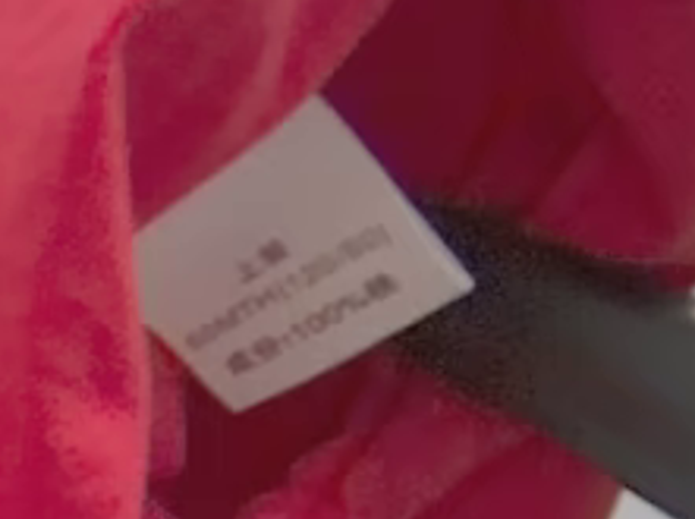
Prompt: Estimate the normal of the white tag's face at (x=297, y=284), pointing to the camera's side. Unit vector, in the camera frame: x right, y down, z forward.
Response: [-0.05, 0.65, -0.76]

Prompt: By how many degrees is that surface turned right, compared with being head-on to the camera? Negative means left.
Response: -5

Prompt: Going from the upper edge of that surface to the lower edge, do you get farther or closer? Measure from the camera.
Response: farther

